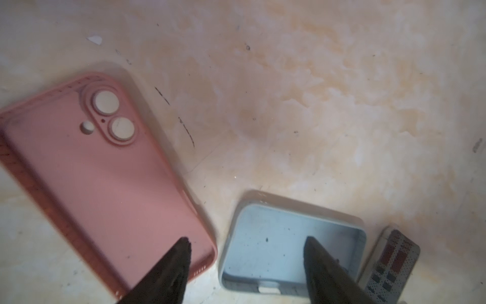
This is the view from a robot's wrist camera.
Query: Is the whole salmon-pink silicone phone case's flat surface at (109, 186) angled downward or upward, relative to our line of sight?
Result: Down.
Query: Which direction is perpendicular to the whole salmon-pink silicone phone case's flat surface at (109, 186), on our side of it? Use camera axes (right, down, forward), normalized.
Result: (0.27, 0.14, -0.95)
